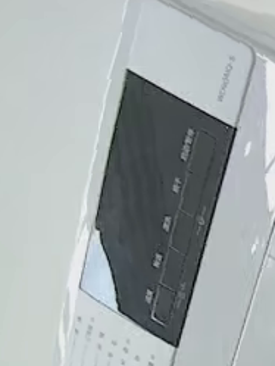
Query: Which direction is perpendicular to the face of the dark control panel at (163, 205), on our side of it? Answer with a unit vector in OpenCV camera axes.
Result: x=-0.68, y=0.09, z=-0.73
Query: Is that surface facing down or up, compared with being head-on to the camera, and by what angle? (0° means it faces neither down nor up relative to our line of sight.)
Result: Down by 8 degrees
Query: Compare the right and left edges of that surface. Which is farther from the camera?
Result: The left edge
